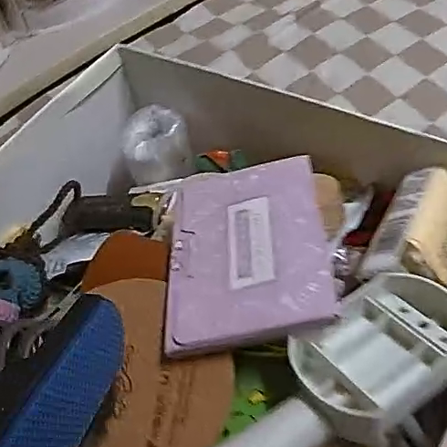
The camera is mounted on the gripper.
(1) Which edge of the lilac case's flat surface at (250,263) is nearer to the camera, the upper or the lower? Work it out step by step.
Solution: Normal (right, down, forward): (-0.30, -0.70, -0.65)
Result: Lower
